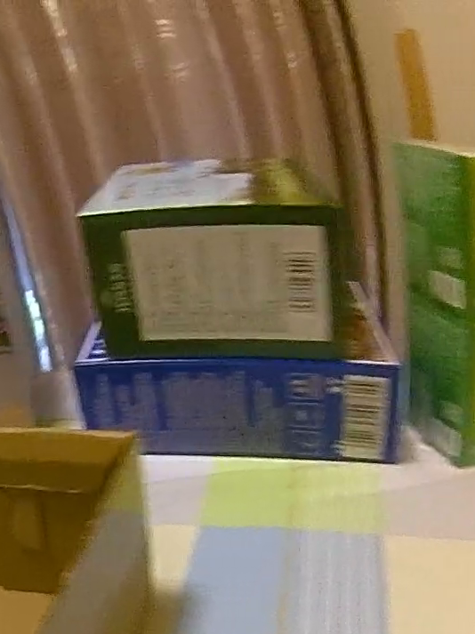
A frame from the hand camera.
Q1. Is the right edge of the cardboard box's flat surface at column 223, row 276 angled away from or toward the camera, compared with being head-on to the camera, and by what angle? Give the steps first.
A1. Normal (right, down, forward): [0.00, 0.35, -0.94]
Result: 0 deg

